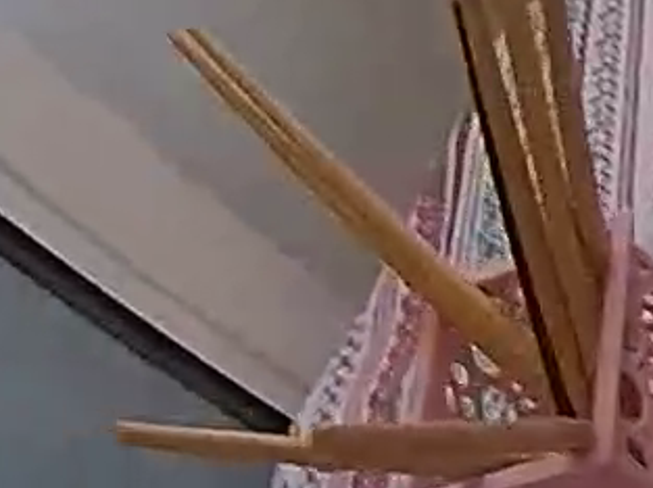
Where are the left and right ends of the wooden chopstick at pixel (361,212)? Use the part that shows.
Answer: (179,30) and (553,385)
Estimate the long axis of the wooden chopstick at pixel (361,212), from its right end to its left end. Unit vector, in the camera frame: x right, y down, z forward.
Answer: [-0.72, -0.66, 0.22]
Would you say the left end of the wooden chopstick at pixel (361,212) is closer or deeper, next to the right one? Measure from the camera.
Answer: Deeper
